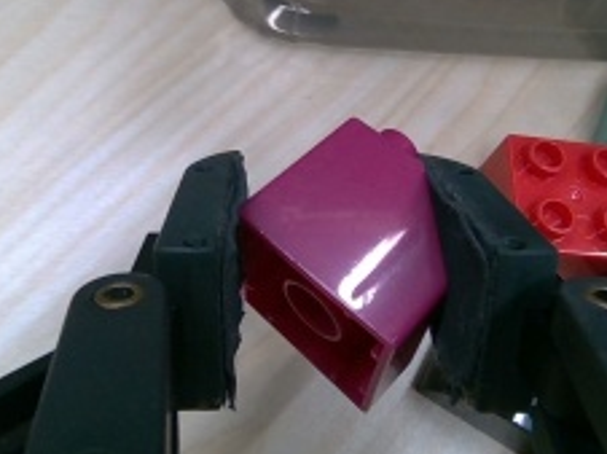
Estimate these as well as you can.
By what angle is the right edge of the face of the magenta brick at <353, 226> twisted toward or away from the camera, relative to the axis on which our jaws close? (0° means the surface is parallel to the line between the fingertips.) away by 3°
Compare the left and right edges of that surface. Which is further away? right
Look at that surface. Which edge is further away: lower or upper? upper
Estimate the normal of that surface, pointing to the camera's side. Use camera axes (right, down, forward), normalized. [0.09, -0.58, -0.81]
